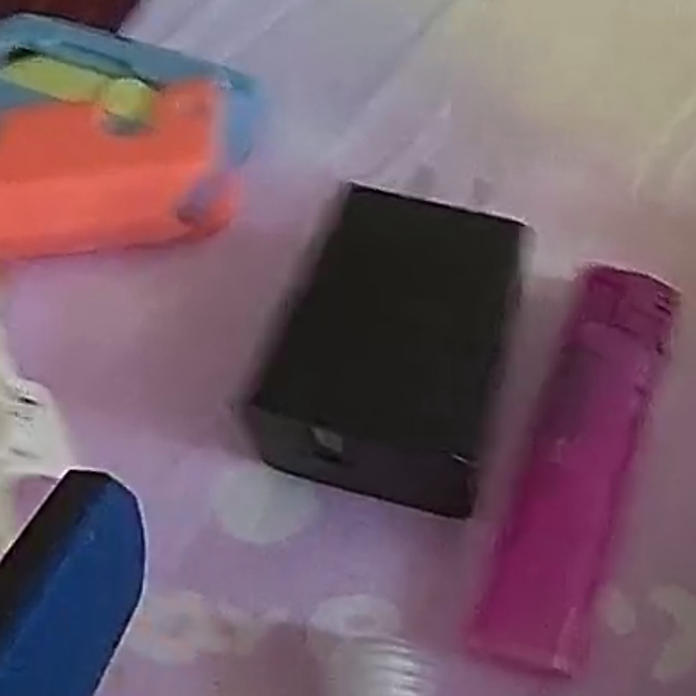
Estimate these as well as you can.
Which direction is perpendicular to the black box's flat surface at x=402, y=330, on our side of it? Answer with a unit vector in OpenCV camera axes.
[-0.08, -0.49, -0.87]
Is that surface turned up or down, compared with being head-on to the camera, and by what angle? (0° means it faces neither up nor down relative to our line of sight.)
up by 30 degrees
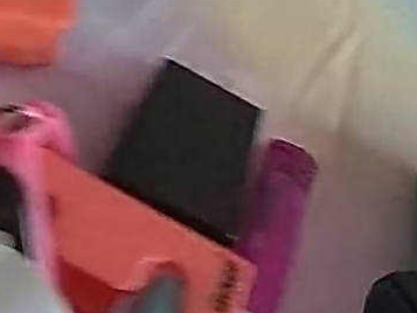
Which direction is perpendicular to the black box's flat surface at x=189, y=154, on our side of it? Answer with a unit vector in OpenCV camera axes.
[0.46, -0.50, -0.73]
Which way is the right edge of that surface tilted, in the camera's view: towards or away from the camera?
away from the camera
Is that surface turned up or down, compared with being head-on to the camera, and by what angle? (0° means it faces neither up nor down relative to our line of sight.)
up by 34 degrees
